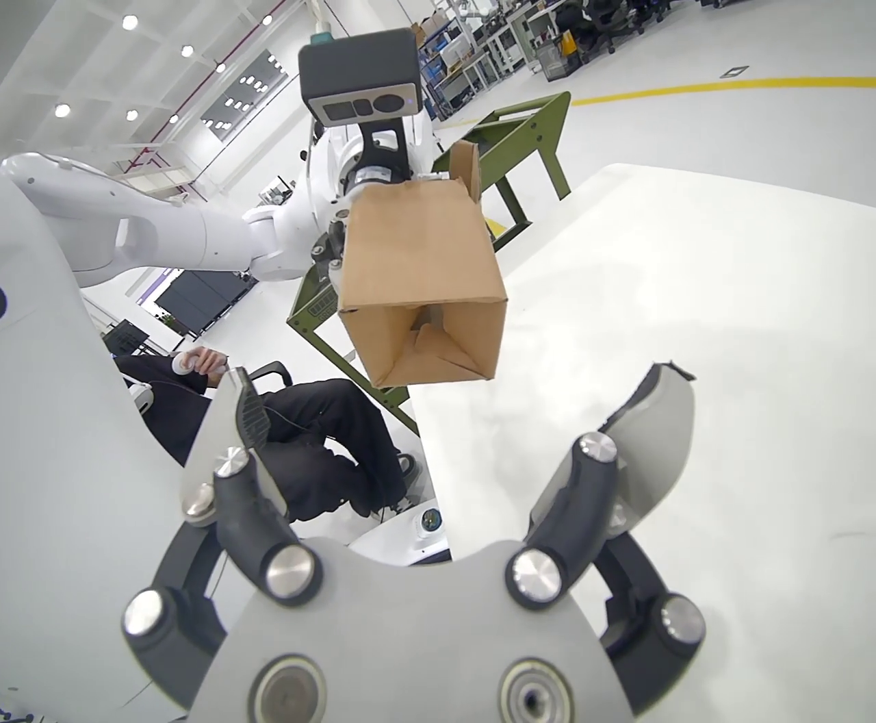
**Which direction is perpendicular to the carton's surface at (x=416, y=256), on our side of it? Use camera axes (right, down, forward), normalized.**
[0.03, -0.54, -0.84]

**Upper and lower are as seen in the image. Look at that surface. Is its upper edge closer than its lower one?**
No.

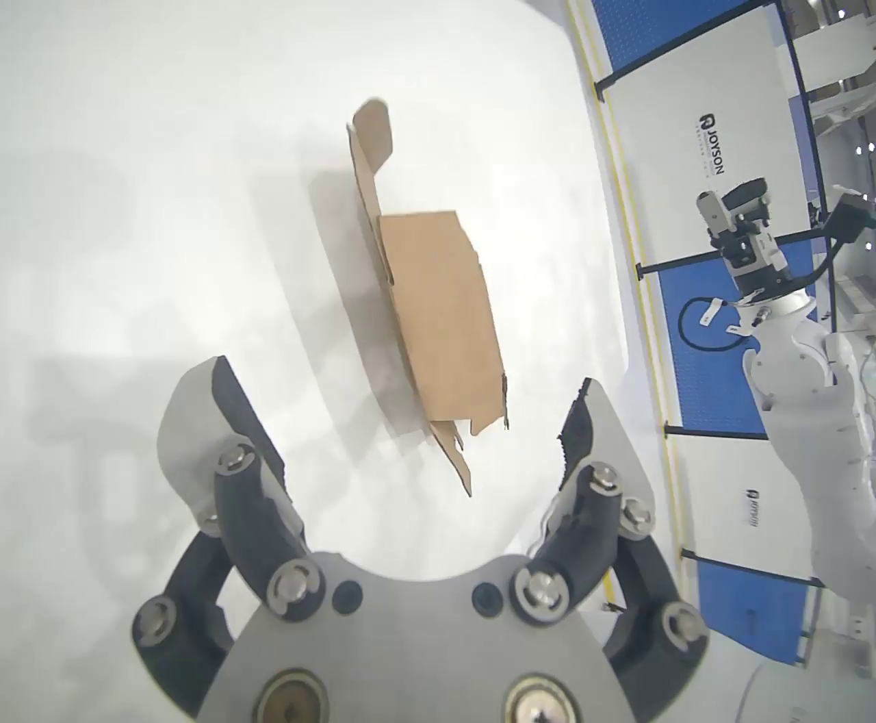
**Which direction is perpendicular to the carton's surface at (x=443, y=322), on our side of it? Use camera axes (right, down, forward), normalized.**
[0.68, 0.02, -0.73]

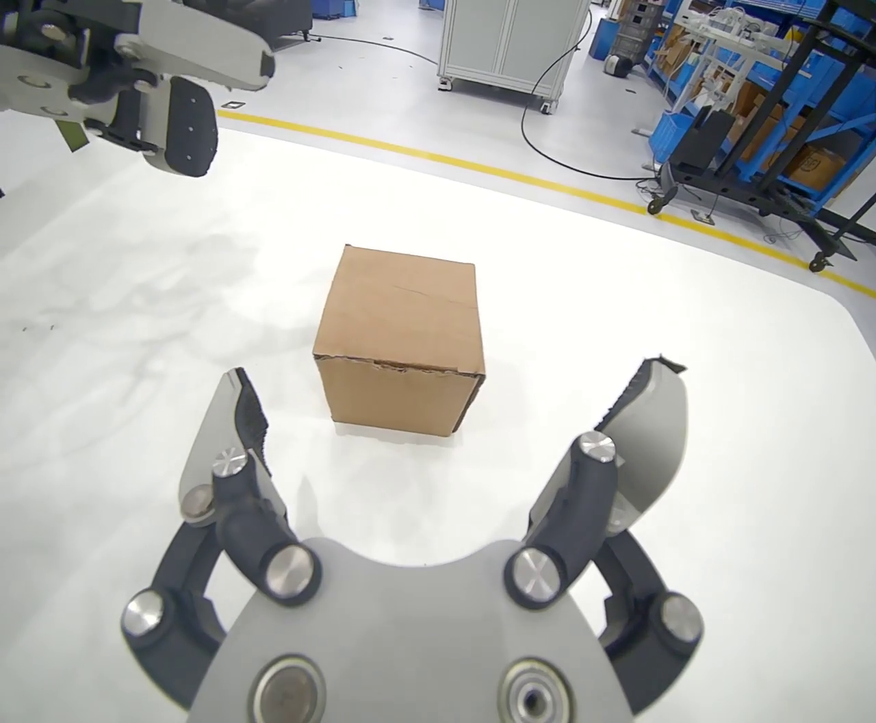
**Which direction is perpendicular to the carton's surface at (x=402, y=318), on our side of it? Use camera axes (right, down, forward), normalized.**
[0.13, -0.50, -0.86]

